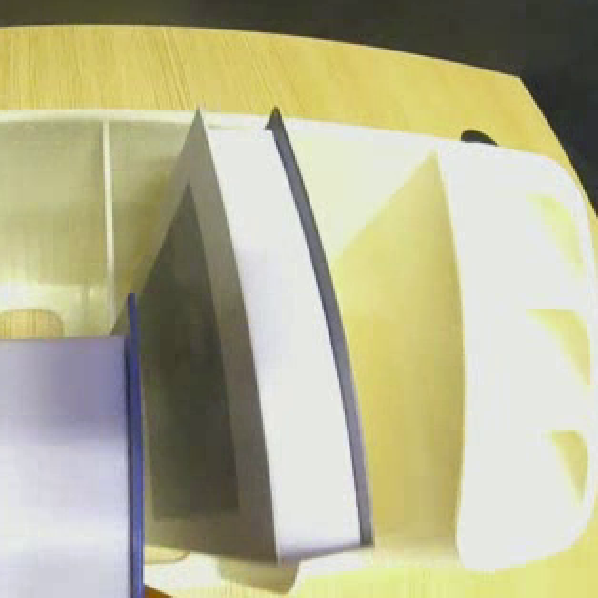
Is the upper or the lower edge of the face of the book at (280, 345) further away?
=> Upper
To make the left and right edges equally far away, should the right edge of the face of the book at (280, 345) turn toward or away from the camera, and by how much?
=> Turn it 18 deg toward the camera
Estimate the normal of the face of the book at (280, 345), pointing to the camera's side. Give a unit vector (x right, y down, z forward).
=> [0.31, -0.45, -0.84]
